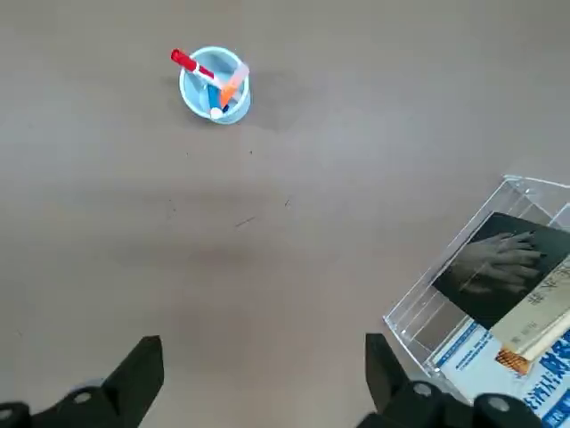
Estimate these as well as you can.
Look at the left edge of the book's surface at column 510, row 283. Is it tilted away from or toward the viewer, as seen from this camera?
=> Away from the viewer.
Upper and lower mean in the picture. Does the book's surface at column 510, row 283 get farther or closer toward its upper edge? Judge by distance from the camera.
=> Farther.
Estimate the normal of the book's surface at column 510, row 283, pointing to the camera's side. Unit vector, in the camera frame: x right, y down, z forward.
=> x=-0.75, y=-0.63, z=-0.19
